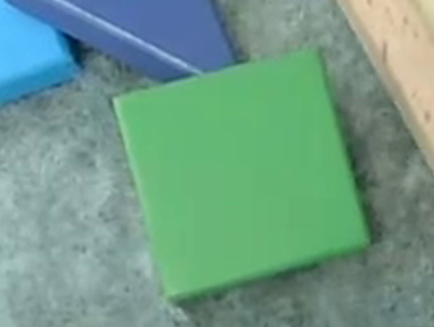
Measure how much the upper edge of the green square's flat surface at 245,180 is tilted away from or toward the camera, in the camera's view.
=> away from the camera by 12 degrees
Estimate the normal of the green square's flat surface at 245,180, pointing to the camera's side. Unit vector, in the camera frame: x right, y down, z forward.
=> [-0.10, -0.22, -0.97]
